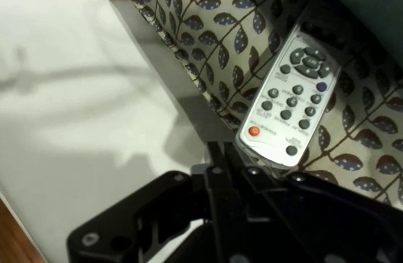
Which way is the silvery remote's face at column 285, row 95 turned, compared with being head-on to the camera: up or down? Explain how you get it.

Normal (right, down, forward): [0.09, -0.23, -0.97]
Result: up

